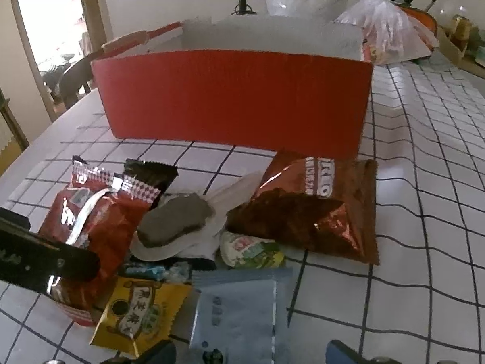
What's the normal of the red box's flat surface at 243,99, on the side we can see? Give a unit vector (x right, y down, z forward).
[-0.31, 0.68, -0.67]
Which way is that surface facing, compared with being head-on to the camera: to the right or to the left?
To the left
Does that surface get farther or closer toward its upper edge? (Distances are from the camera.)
Closer
